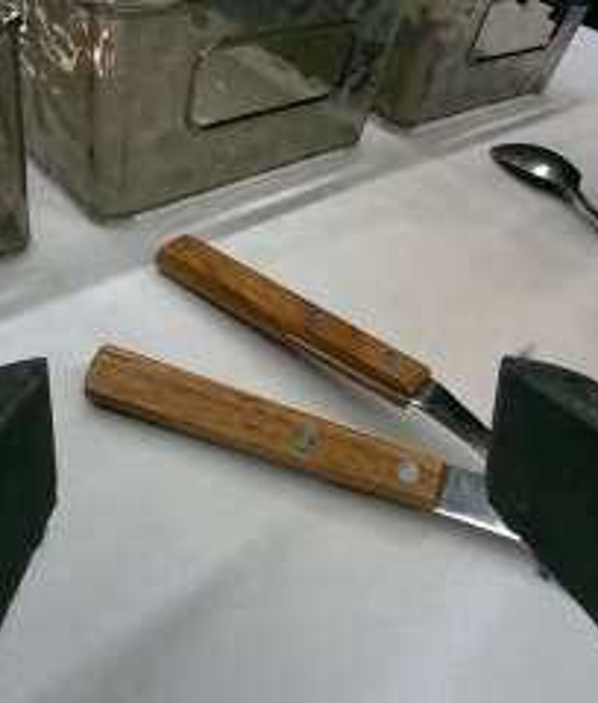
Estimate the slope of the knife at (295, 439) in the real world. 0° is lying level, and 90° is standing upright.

2°.

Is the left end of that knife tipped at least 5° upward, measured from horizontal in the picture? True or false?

True.

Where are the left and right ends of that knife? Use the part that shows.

(88, 371) and (524, 514)

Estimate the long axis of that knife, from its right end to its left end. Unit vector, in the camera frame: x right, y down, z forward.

(-0.95, -0.30, 0.01)

